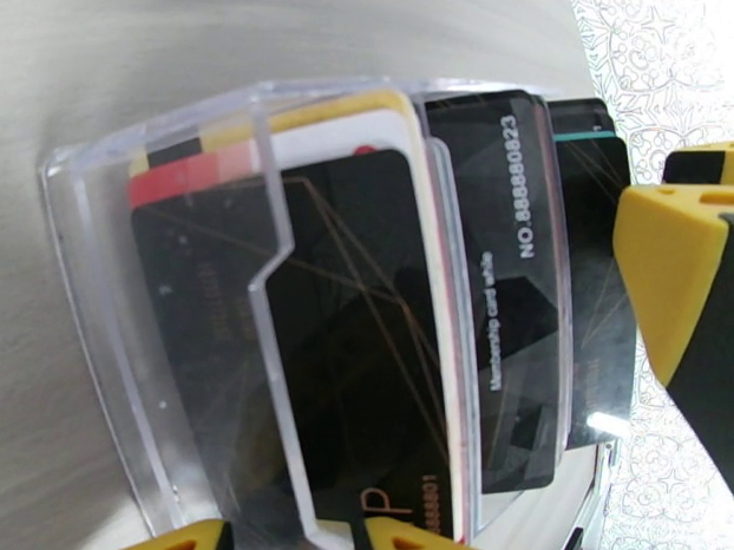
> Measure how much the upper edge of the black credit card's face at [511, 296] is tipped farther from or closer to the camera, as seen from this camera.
closer to the camera by 11°
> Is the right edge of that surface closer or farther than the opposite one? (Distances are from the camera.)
farther
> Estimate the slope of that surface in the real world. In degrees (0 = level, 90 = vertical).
44°
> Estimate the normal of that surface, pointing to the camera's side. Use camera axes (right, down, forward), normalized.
[0.16, 0.13, -0.98]
